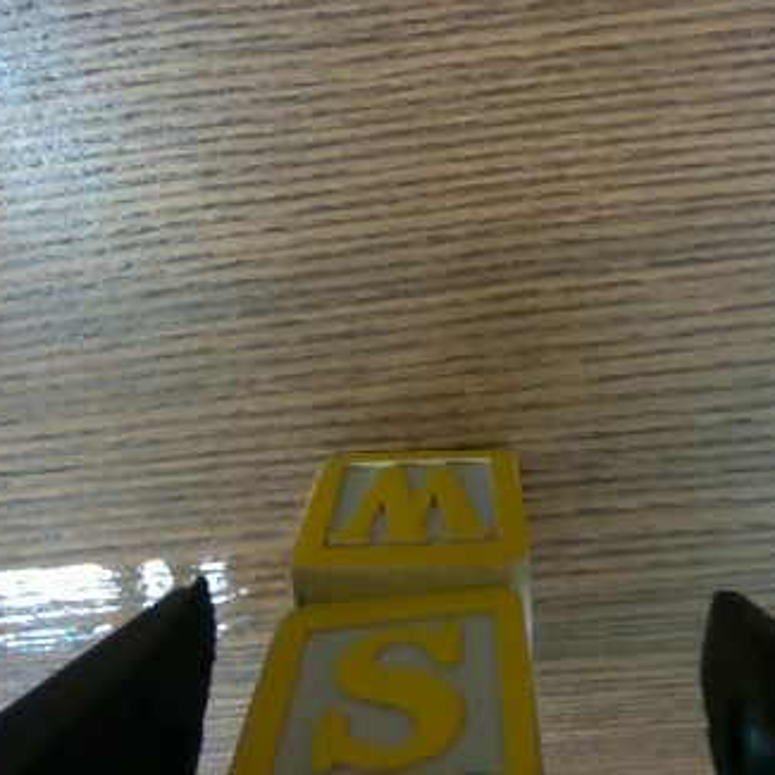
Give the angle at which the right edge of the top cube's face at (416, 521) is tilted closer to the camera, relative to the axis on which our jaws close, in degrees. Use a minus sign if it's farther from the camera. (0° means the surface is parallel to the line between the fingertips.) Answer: 2
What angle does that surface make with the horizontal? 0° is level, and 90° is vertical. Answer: 87 deg
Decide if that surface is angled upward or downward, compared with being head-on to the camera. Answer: Upward
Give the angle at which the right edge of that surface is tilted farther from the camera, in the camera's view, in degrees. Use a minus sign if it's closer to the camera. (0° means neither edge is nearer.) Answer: -5
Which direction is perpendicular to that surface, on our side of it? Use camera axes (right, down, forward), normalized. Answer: x=-0.06, y=-0.90, z=-0.43
